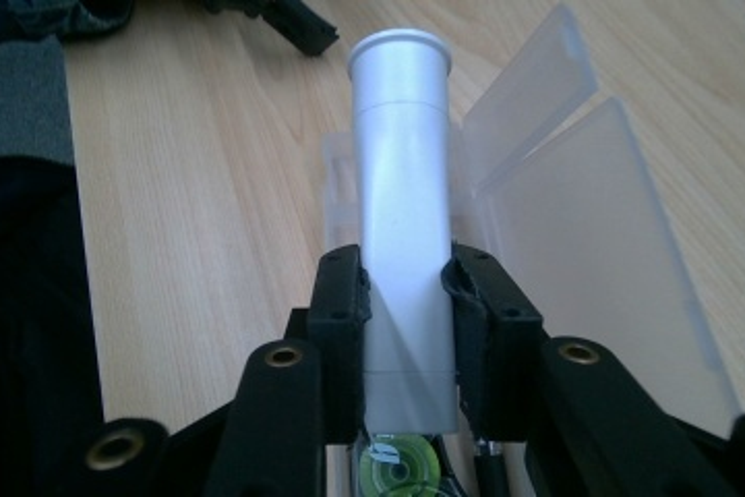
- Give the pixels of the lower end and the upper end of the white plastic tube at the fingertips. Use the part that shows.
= (412,431) and (398,29)
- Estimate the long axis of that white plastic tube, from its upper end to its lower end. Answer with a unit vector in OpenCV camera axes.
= [0.02, 0.98, -0.18]
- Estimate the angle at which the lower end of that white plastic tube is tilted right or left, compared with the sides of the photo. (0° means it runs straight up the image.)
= 2° right
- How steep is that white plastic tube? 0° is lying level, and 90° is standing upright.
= 13°
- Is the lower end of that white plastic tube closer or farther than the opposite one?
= Closer
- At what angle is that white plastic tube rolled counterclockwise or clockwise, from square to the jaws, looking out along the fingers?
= 1° counterclockwise
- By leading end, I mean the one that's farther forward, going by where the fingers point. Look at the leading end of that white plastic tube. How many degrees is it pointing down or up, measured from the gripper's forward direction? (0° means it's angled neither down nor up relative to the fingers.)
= 62° up
